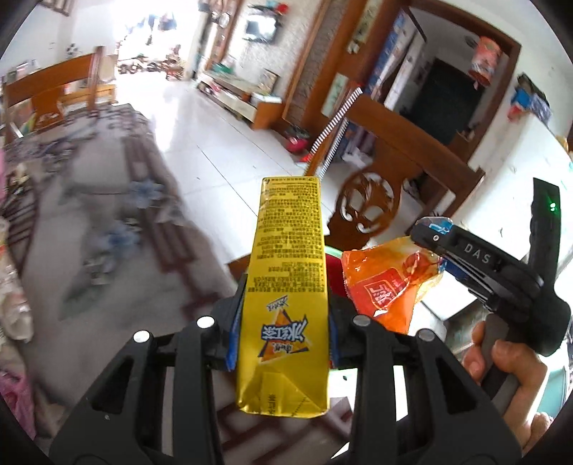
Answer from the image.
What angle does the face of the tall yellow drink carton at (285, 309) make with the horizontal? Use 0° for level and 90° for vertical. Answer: 20 degrees.
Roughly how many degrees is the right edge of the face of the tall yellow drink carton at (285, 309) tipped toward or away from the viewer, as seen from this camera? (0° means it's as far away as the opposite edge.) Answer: 3 degrees toward.
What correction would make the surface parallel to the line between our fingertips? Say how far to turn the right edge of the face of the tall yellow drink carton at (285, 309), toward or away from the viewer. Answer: Turn it 4 degrees away from the viewer.
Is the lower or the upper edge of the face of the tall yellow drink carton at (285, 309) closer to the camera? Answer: Lower.
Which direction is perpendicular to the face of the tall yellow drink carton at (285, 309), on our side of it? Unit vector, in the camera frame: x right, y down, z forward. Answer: x=-0.04, y=-0.59, z=-0.81
